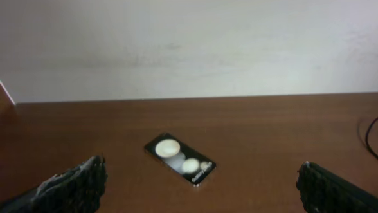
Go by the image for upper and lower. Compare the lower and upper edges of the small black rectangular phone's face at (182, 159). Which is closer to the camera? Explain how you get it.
Normal (right, down, forward): (-0.04, -0.82, -0.57)
Result: Lower
